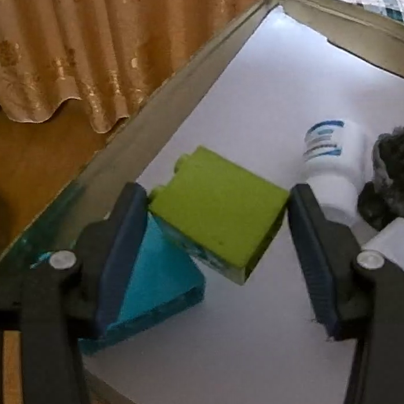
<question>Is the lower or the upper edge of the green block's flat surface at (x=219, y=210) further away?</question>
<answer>Upper.</answer>
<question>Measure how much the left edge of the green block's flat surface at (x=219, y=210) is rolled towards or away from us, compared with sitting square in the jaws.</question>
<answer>5° away.</answer>
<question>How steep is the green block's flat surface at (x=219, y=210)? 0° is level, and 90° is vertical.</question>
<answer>7°.</answer>
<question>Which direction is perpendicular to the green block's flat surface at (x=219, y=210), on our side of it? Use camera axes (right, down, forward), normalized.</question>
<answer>x=-0.10, y=-0.44, z=-0.89</answer>
